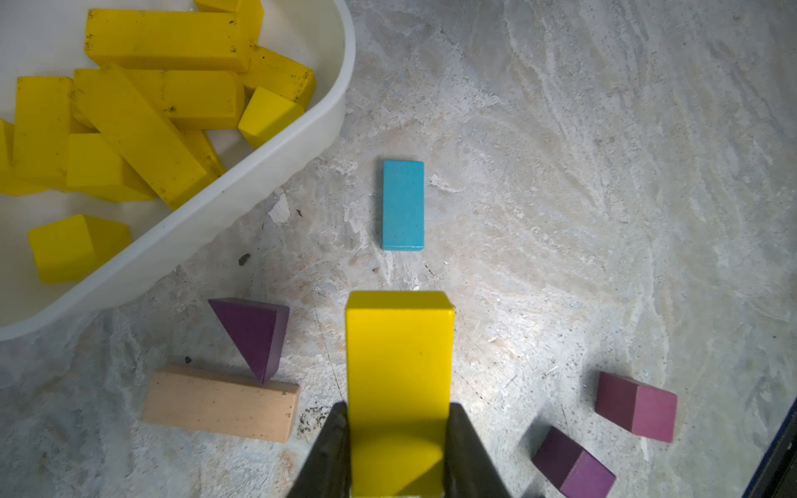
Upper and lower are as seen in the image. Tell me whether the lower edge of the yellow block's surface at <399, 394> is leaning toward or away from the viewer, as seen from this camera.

Away from the viewer.

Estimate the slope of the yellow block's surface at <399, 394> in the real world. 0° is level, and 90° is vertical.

17°.

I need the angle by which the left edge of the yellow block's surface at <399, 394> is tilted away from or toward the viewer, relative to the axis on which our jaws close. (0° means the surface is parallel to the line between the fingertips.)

Toward the viewer by 1°.

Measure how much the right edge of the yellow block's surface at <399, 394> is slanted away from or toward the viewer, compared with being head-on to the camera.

Away from the viewer by 3°.

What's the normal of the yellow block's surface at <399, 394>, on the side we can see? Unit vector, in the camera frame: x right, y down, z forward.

[0.04, 0.18, -0.98]

